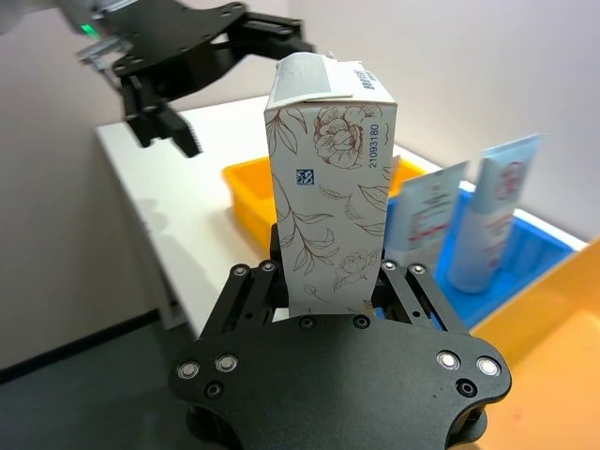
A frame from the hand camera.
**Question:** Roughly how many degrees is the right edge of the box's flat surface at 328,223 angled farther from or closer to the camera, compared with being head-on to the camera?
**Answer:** 0°.

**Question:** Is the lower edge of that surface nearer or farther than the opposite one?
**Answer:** Farther.

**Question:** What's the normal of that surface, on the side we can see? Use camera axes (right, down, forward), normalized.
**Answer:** (-0.07, 0.57, -0.82)

